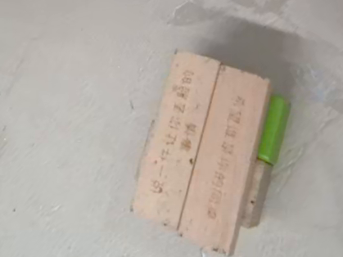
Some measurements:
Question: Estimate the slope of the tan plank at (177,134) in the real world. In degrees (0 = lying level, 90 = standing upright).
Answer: 0 degrees

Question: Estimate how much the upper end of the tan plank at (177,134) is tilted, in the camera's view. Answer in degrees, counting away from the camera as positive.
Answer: 0

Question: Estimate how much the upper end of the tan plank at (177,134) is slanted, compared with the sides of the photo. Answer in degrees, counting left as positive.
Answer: -16

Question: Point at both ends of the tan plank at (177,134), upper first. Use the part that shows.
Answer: (199,54) and (152,221)

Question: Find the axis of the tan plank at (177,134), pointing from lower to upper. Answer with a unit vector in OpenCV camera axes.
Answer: (0.31, -0.95, 0.01)

